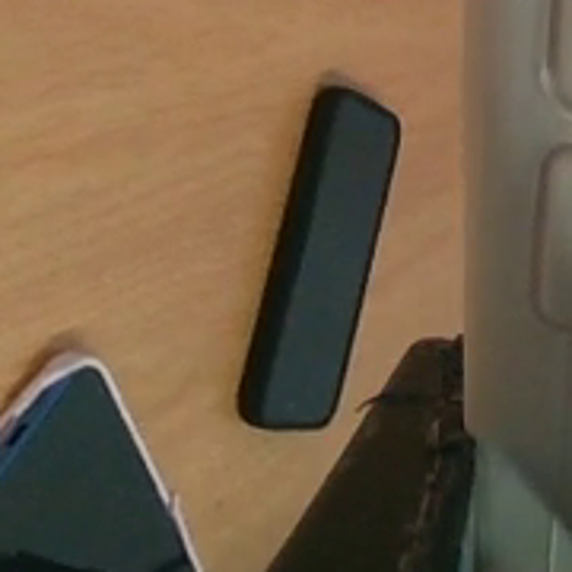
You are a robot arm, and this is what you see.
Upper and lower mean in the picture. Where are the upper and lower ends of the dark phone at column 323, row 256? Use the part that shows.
column 366, row 92 and column 278, row 430

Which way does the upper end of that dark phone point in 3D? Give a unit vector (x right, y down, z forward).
[0.24, -0.97, 0.02]

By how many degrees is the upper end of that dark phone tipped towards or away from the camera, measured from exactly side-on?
away by 3 deg

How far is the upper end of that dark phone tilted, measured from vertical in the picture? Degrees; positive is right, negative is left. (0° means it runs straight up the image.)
15

